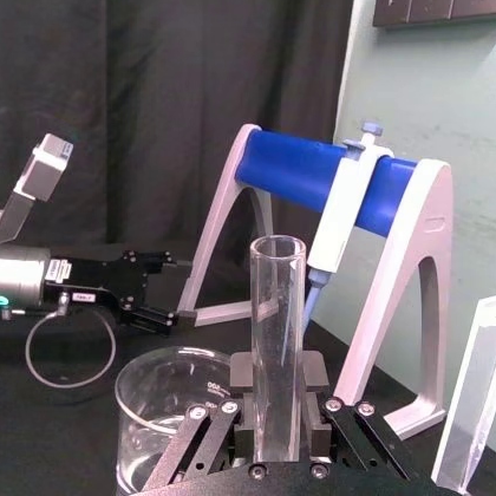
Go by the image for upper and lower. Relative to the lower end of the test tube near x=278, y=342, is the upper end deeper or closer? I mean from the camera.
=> closer
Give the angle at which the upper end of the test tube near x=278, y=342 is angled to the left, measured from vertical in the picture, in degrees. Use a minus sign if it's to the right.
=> 1
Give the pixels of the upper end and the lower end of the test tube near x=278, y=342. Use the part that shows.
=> x=277, y=235 and x=279, y=461
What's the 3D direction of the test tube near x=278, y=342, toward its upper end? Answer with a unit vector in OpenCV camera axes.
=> x=-0.03, y=-0.95, z=-0.30
